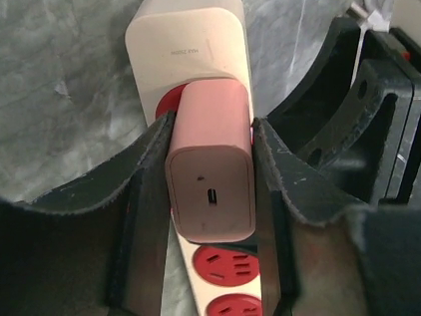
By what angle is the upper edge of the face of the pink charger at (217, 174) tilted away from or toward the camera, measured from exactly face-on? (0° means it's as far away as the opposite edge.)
38° toward.

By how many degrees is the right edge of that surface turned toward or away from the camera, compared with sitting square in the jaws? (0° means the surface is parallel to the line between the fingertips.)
4° away.

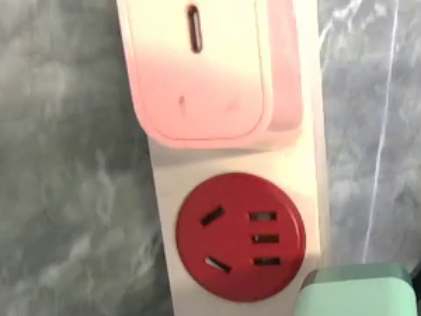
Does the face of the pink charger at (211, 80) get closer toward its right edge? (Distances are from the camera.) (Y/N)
Y

